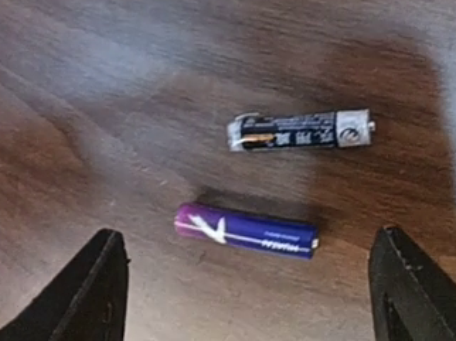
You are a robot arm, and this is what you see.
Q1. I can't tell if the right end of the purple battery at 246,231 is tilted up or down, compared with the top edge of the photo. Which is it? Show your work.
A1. Ends: right 318,242; left 175,216
Result: Down

